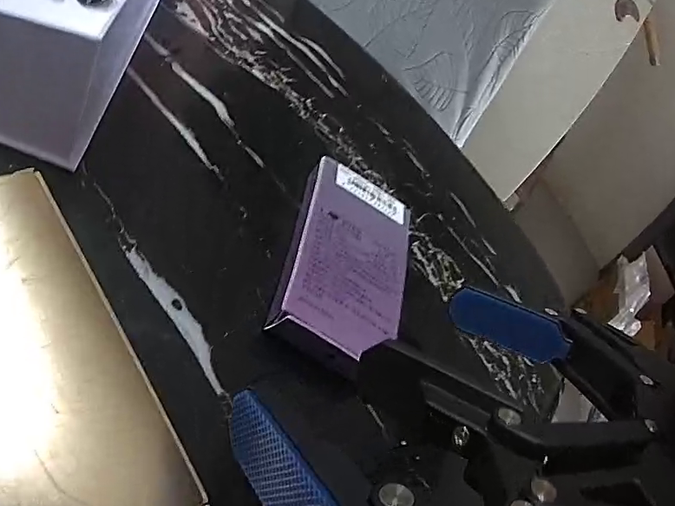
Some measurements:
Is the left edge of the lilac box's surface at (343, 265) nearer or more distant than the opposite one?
nearer
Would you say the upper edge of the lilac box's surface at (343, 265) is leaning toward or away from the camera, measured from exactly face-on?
away from the camera
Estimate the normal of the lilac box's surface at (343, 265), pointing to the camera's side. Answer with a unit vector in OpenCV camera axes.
(0.56, -0.53, -0.64)
